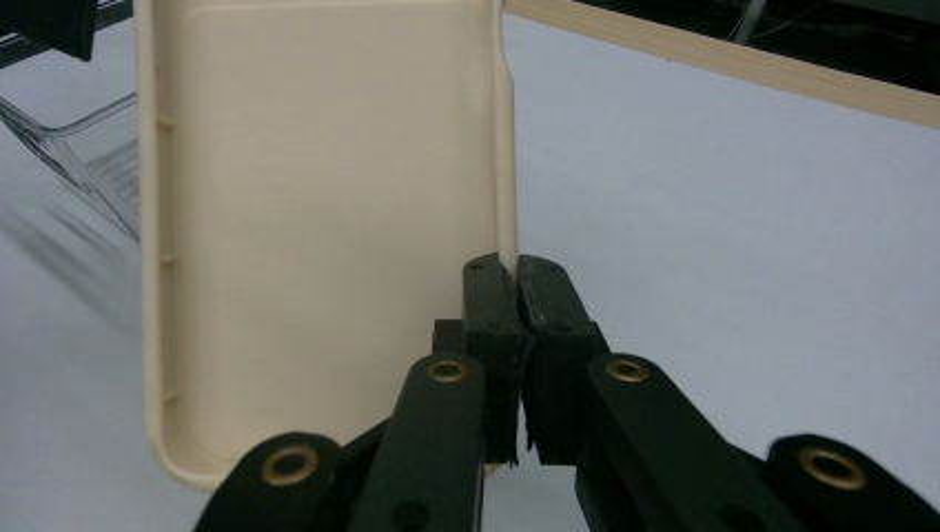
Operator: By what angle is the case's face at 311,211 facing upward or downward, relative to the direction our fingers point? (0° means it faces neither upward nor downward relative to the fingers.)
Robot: 17 deg upward
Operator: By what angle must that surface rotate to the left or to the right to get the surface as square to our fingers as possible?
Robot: Turn it 1 deg to the left
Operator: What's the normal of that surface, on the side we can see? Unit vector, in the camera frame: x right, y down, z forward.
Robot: (0.02, 0.01, -1.00)
